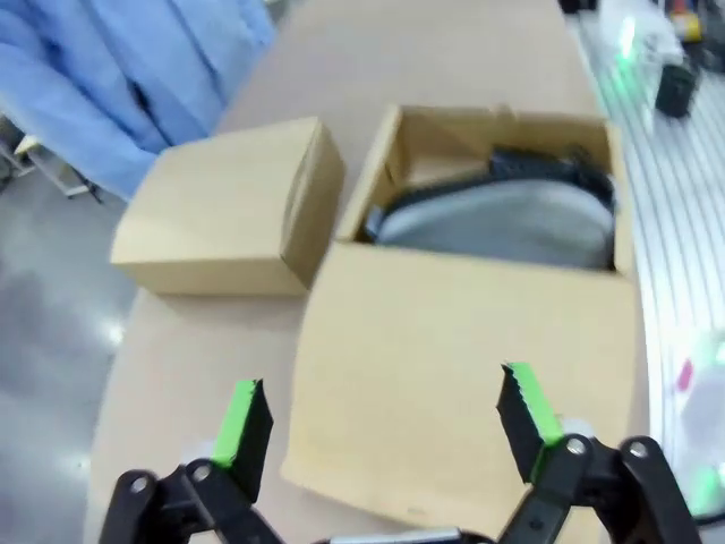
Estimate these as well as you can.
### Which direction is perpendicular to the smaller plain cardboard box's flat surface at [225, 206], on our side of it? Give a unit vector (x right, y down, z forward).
x=-0.26, y=-0.46, z=-0.85

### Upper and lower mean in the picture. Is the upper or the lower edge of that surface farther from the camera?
Upper.

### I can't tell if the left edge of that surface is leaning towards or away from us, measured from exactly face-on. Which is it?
Away.

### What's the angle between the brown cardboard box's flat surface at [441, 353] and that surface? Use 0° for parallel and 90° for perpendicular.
4 deg.

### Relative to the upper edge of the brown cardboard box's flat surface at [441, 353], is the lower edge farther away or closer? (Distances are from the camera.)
Closer.

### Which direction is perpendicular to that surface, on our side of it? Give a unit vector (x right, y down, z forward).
x=-0.31, y=-0.42, z=-0.85

